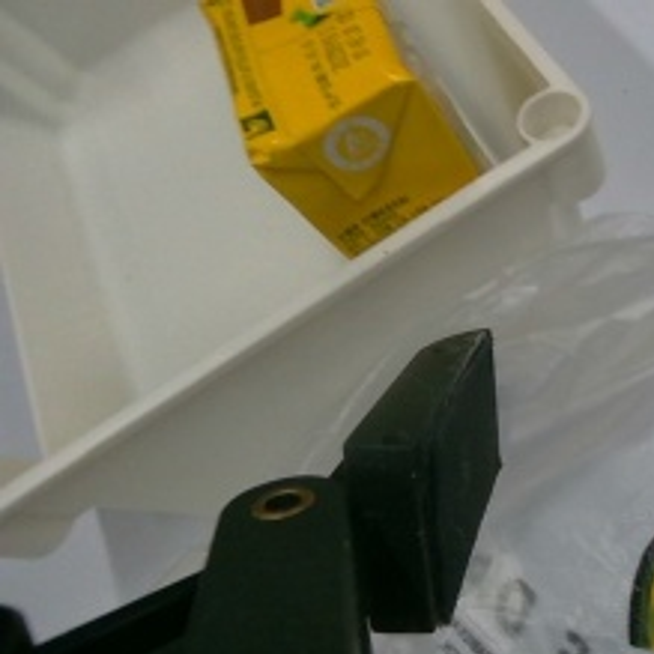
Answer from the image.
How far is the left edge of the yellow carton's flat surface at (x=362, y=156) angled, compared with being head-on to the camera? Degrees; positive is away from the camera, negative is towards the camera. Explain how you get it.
Normal (right, down, forward): x=0.20, y=0.76, z=-0.61
Result: -15

